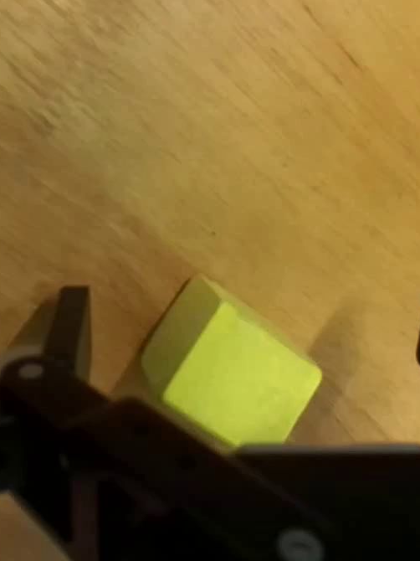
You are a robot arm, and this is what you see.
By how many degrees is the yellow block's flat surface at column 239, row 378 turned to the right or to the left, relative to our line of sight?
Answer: 23° to the right
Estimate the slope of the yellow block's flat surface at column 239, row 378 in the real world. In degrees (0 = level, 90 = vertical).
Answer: 1°
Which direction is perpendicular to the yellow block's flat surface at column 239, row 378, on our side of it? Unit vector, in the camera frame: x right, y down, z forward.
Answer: (0.35, 0.07, -0.94)
